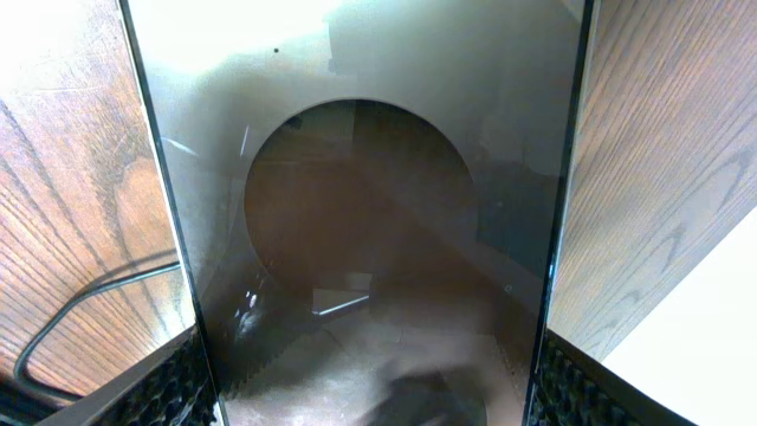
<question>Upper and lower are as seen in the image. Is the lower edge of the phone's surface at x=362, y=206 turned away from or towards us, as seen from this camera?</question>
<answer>Away</answer>
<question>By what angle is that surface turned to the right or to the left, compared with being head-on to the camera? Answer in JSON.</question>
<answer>{"direction": "left", "degrees": 4}</answer>
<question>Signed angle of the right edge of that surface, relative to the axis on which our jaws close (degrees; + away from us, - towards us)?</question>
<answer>-1</answer>
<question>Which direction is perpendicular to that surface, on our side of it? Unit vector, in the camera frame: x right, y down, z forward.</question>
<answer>(-0.03, 0.33, -0.94)</answer>
